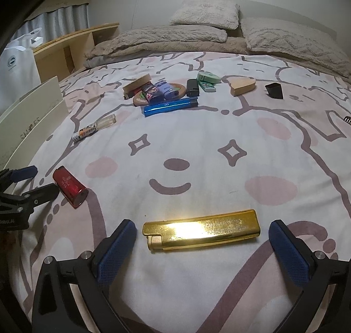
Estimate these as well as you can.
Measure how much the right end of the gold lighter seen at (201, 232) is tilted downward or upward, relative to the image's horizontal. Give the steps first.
Ends: right (258, 222); left (143, 237)
Result: upward by 8 degrees
